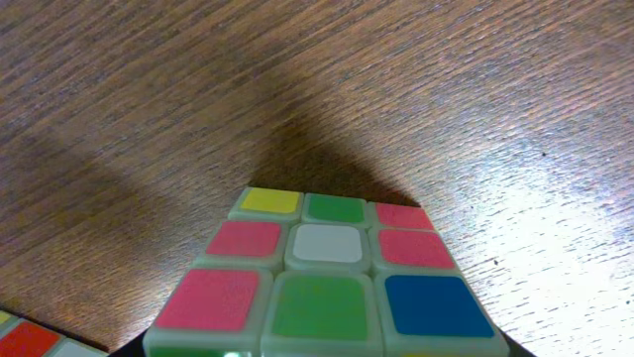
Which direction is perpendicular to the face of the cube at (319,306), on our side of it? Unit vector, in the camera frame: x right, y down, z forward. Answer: (0.06, -0.91, -0.41)
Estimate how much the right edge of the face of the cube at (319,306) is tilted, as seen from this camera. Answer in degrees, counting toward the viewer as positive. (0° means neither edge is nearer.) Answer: -5
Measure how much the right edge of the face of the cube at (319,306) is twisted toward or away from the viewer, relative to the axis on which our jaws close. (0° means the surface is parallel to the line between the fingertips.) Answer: 3° away
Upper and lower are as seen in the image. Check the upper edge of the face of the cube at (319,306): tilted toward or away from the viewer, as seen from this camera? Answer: away
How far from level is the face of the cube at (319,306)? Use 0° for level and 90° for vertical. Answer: 86°
